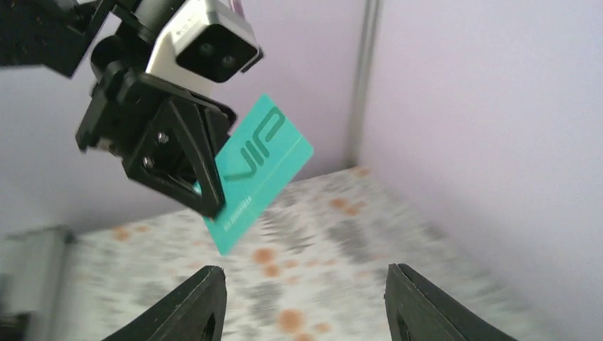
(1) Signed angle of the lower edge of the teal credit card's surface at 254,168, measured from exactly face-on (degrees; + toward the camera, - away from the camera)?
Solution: 12
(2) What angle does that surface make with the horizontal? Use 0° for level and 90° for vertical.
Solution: 56°
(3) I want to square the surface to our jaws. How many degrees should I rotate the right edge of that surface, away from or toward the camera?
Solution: turn it 31° away from the camera
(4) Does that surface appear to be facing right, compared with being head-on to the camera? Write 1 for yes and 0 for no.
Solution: 0
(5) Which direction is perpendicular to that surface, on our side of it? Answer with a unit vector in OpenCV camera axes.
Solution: x=-0.54, y=-0.15, z=-0.83
